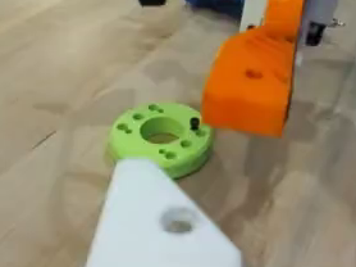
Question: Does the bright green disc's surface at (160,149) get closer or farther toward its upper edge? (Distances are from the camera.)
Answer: farther

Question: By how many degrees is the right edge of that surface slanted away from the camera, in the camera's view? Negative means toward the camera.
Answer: -4

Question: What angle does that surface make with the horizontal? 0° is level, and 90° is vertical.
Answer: 0°

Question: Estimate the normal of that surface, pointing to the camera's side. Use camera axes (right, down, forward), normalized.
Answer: [-0.02, -0.77, -0.64]

